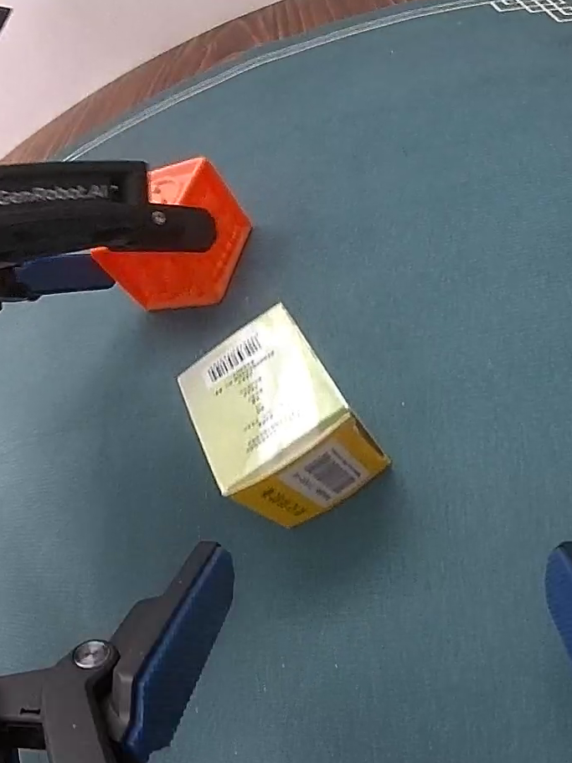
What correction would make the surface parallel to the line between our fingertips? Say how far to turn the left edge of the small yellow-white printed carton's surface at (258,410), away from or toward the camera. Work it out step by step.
Normal (right, down, forward): (-0.43, -0.45, -0.78)
Line between the fingertips: (0.98, 0.00, -0.19)
Result: Turn it 15 degrees toward the camera.

